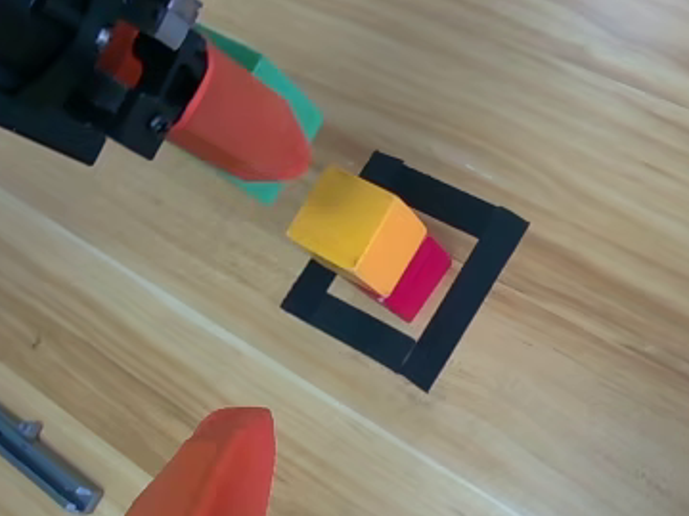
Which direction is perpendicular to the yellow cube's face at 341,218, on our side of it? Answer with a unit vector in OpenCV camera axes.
[-0.41, -0.35, -0.84]

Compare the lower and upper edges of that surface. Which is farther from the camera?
upper

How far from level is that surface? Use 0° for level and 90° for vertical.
1 degree

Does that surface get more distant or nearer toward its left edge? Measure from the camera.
more distant

